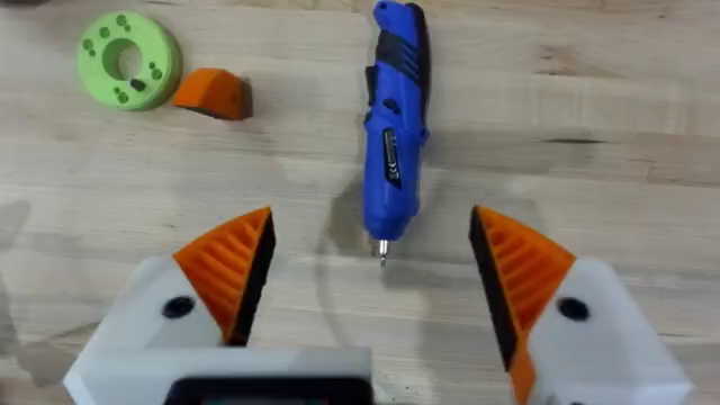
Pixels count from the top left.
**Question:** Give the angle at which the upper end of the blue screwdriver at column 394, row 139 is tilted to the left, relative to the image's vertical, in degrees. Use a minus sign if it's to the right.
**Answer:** -5

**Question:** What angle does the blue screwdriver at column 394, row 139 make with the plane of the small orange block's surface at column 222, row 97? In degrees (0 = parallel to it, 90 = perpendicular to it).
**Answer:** 1°.

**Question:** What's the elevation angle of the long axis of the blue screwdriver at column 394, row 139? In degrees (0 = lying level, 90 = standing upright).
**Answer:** 3°.

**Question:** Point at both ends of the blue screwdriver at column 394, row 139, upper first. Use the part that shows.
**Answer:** column 406, row 1 and column 383, row 265

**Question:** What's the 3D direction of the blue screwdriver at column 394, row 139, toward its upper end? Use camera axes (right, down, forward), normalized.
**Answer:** x=0.09, y=-1.00, z=-0.04

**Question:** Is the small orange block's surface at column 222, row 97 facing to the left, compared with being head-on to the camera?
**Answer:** Nope.

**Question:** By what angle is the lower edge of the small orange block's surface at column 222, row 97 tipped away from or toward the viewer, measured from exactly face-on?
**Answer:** Away by 3°.

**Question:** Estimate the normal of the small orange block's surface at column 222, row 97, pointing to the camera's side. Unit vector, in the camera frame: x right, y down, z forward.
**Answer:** x=1.00, y=0.07, z=-0.07

